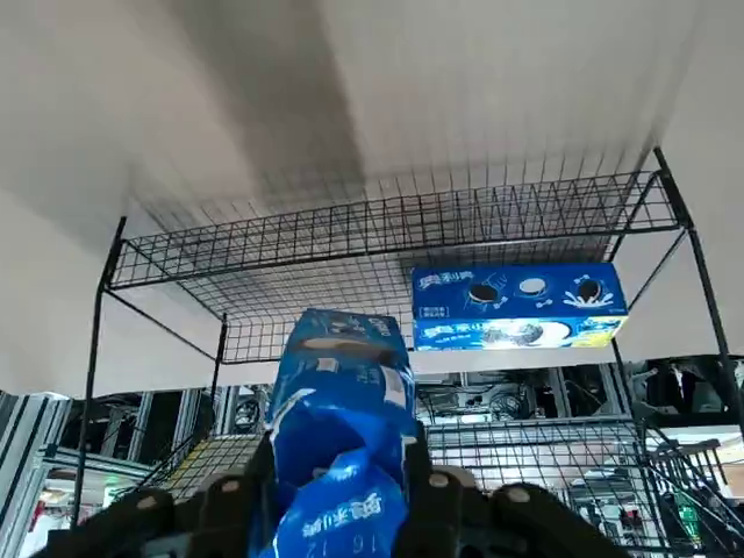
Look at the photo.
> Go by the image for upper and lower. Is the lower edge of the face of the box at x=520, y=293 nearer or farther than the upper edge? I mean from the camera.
nearer
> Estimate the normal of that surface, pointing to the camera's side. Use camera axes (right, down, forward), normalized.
(-0.11, -0.51, -0.85)
